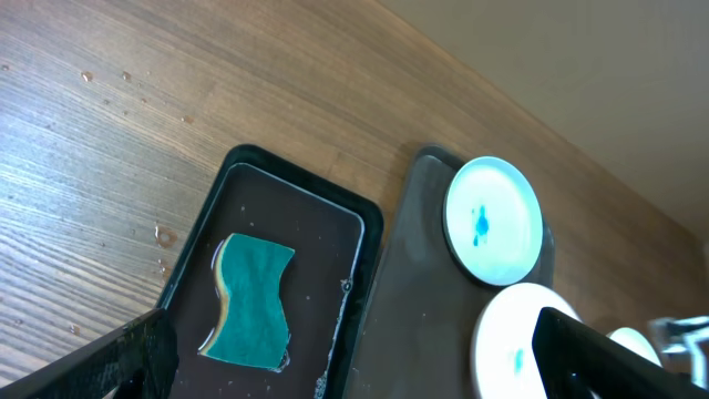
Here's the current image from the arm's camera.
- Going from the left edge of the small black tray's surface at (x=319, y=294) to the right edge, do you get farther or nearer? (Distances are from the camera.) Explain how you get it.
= Normal (right, down, forward): [0.44, -0.27, -0.85]
Result: Farther
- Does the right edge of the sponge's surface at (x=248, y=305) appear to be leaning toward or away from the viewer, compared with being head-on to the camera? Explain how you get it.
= Normal (right, down, forward): [0.44, -0.29, -0.85]
Result: Away
